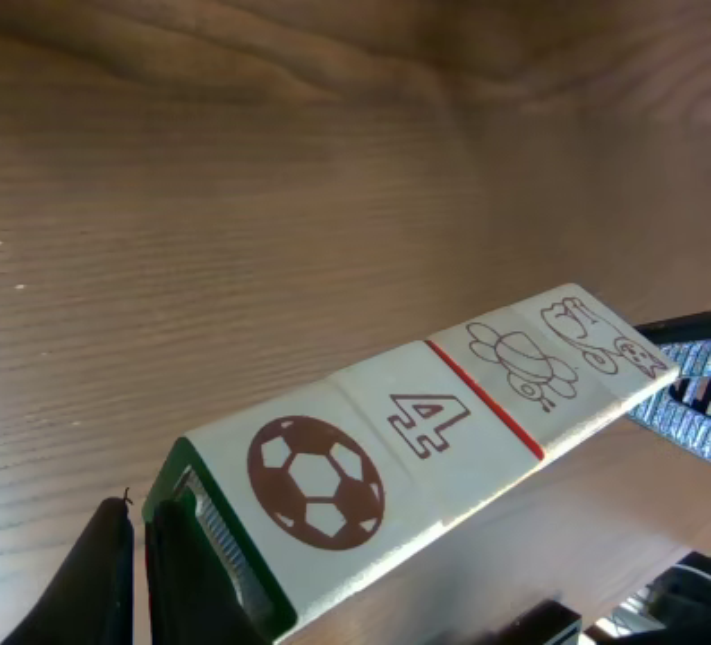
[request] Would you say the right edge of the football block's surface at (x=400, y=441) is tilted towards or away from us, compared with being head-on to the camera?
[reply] Away
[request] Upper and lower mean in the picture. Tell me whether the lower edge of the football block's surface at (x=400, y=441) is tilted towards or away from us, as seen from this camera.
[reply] Towards
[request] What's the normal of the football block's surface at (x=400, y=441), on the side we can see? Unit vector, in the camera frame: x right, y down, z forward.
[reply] (0.45, -0.68, -0.58)
